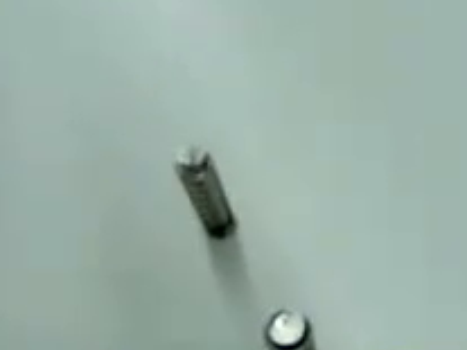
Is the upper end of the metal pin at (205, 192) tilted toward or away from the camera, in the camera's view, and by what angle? toward the camera by 54 degrees
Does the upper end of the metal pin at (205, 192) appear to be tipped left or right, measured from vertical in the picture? left
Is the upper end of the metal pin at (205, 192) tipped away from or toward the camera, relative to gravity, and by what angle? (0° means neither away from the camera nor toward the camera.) away from the camera by 2 degrees
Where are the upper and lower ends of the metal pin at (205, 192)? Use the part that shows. (186, 148) and (224, 236)
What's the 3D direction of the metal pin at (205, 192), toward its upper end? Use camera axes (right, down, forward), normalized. [-0.19, -0.58, -0.79]
